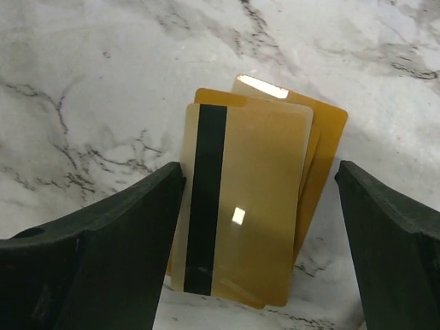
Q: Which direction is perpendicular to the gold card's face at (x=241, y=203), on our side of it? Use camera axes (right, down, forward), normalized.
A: (-0.17, 0.13, -0.98)
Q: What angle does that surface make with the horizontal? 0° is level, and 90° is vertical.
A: 1°.
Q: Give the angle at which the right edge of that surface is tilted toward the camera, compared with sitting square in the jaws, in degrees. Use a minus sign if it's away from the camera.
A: 0
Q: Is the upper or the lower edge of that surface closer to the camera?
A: The upper edge.
